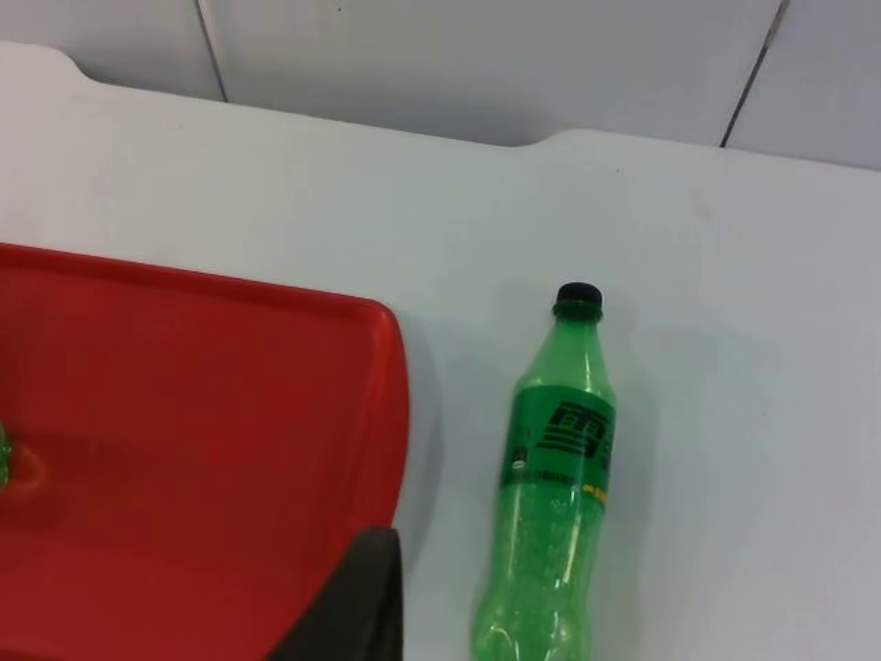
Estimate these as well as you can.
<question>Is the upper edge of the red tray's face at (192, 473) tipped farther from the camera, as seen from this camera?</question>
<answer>Yes.</answer>
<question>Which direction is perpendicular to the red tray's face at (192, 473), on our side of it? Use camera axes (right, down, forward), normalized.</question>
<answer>x=0.00, y=-0.50, z=-0.87</answer>
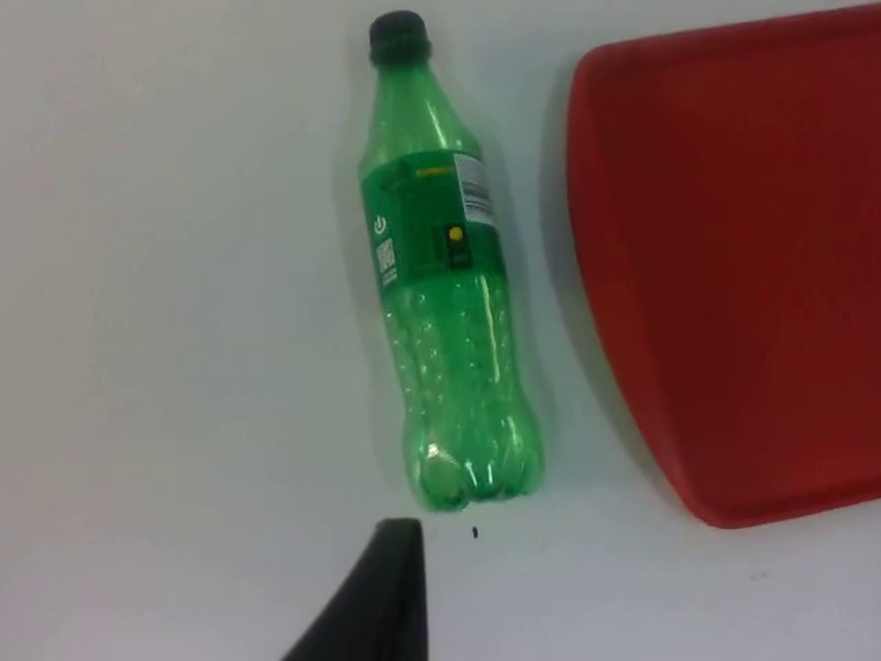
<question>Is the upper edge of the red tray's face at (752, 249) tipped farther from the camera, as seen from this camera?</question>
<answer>Yes.</answer>
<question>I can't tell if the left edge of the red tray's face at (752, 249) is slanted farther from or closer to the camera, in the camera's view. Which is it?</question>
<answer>Closer to the camera.</answer>
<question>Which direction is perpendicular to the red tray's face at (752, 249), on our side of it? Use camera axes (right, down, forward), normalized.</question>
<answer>x=0.07, y=-0.29, z=-0.95</answer>
